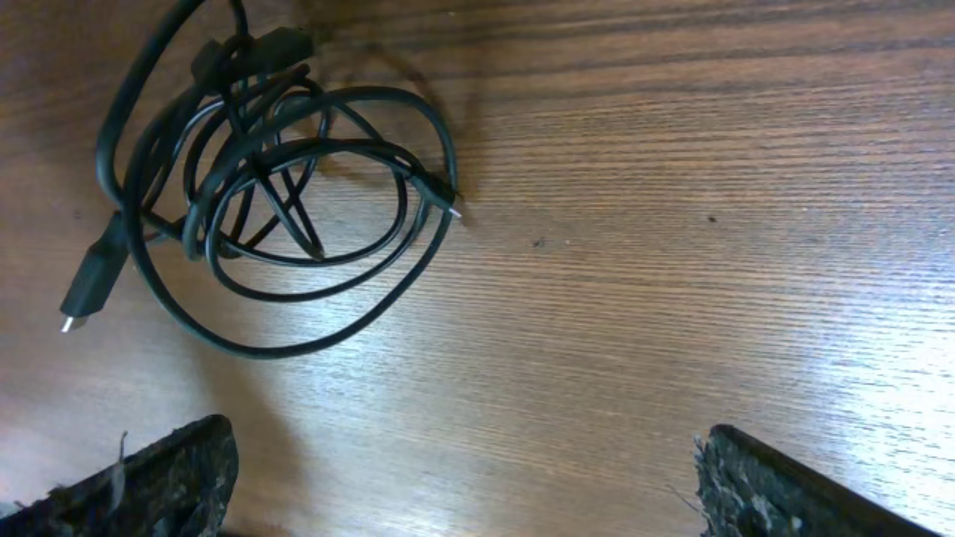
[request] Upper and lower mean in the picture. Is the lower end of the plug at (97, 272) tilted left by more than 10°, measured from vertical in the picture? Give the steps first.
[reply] Ends: lower (66, 332); upper (126, 215)
Result: yes
